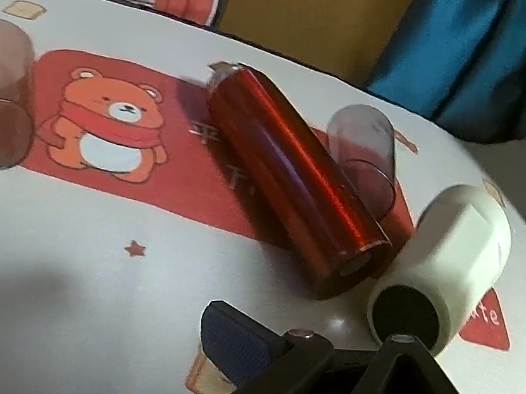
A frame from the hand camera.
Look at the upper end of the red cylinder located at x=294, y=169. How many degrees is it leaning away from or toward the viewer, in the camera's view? Away from the viewer by 33°.
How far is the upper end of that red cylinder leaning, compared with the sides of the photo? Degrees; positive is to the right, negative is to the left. -32
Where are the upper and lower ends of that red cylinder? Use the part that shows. x=219, y=62 and x=359, y=282
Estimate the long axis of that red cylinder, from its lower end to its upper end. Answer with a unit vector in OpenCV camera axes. x=-0.44, y=-0.75, z=0.49
